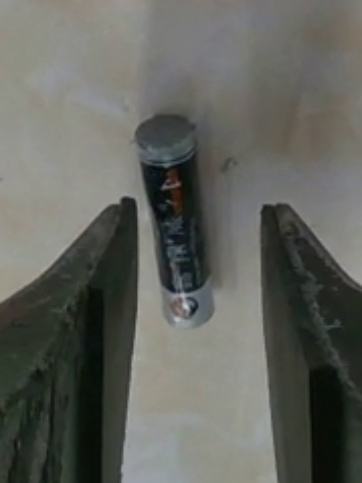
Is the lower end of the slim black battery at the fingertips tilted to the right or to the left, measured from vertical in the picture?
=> right
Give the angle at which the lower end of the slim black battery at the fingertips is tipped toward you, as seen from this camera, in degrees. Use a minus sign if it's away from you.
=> -37
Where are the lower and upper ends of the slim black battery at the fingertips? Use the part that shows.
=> <191, 327> and <162, 115>
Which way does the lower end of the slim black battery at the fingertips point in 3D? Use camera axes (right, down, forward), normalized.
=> x=0.11, y=0.78, z=0.62
